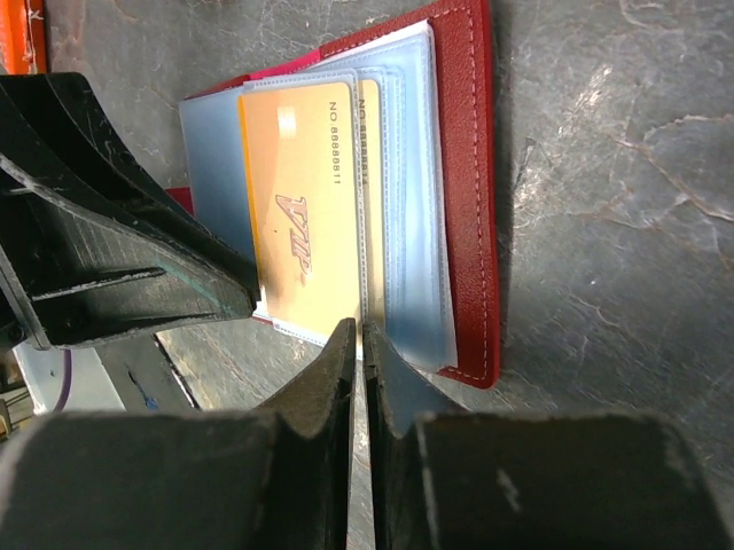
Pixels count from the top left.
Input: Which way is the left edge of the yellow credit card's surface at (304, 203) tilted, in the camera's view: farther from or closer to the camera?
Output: farther from the camera
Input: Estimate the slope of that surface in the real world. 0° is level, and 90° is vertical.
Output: 6 degrees
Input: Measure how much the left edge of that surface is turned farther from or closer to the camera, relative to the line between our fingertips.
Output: 38 degrees farther from the camera
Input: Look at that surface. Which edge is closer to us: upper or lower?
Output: the upper edge
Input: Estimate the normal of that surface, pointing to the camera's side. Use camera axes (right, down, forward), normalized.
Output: [-0.61, 0.26, -0.75]
